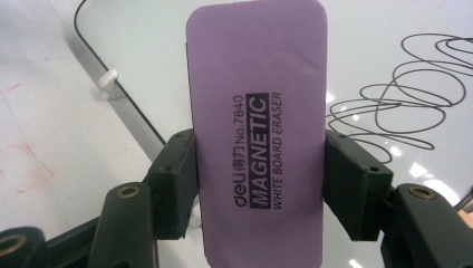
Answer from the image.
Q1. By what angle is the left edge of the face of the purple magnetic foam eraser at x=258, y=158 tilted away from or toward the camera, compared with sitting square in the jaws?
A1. away from the camera by 8°

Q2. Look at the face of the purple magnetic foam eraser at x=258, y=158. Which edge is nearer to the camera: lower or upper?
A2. the upper edge

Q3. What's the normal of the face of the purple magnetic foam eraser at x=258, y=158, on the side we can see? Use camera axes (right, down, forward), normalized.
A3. (-0.13, 0.15, -0.98)

